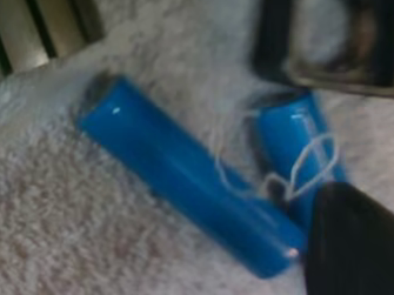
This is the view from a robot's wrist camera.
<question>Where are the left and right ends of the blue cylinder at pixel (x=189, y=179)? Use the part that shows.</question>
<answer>(x=100, y=97) and (x=288, y=270)</answer>
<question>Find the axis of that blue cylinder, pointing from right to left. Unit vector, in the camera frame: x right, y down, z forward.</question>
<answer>x=-0.69, y=-0.64, z=-0.34</answer>
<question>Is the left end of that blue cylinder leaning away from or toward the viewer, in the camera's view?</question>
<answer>Toward</answer>
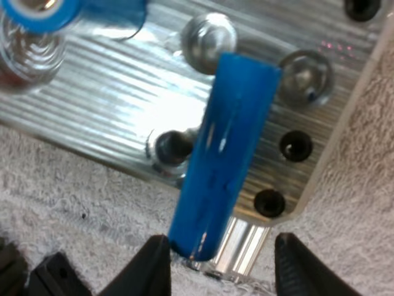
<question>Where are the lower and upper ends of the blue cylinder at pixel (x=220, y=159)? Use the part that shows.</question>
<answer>(x=186, y=257) and (x=254, y=59)</answer>
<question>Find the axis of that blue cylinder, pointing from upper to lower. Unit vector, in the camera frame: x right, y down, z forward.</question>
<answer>x=-0.29, y=0.91, z=0.30</answer>
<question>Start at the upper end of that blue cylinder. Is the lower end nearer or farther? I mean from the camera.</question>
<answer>Farther</answer>
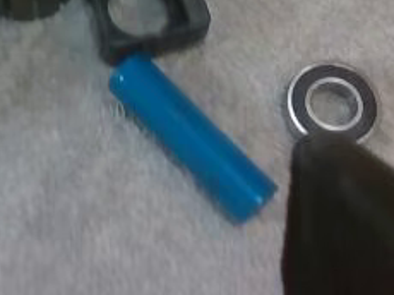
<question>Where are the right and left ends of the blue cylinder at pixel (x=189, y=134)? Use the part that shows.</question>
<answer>(x=262, y=206) and (x=119, y=65)</answer>
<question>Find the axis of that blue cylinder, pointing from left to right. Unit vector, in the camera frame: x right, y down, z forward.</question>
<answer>x=0.71, y=0.70, z=-0.11</answer>
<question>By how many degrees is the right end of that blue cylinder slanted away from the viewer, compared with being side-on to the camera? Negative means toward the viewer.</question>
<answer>-7</answer>
